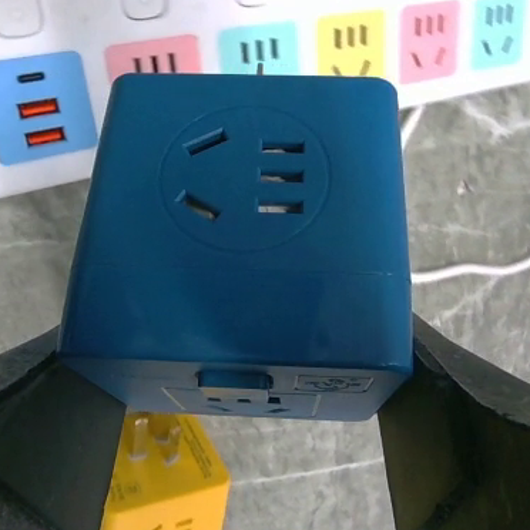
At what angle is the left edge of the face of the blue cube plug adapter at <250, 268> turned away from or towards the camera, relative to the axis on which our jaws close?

Towards by 1 degree

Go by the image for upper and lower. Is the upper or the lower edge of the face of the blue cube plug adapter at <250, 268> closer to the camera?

Lower

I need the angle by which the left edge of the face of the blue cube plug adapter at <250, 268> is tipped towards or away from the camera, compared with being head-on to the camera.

Away by 2 degrees

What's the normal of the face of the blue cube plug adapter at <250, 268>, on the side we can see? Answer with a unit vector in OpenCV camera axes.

x=0.00, y=-0.39, z=-0.92

